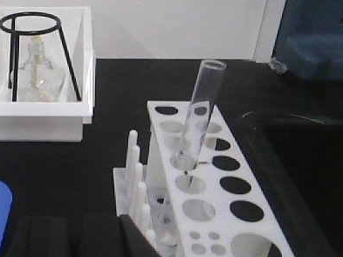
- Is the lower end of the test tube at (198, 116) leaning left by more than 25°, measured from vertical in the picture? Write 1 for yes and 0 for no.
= 0
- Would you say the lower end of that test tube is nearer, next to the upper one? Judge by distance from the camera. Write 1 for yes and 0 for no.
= 0
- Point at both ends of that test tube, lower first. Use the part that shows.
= (183, 170) and (215, 60)
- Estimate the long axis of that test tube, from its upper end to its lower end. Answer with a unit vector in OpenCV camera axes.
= x=-0.19, y=0.81, z=0.56
